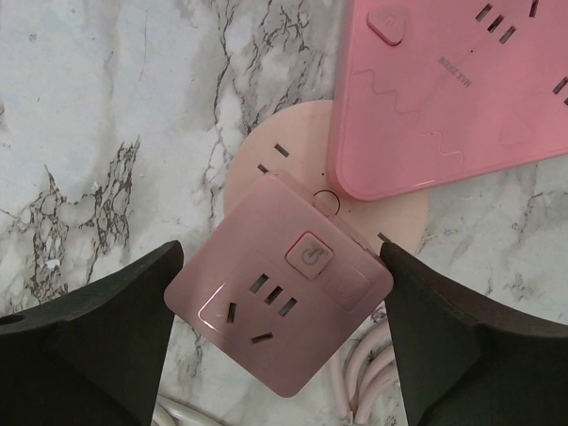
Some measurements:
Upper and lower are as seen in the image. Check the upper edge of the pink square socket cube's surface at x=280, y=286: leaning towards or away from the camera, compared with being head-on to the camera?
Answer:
towards
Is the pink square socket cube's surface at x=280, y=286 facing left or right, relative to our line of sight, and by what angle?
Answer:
left by 2 degrees
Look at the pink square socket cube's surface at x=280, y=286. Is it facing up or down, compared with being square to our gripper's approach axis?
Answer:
up
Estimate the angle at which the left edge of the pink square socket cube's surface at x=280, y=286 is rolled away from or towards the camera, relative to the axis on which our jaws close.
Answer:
towards by 1 degree
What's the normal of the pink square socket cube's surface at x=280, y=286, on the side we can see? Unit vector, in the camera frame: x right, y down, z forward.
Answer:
x=-0.02, y=0.13, z=-0.99
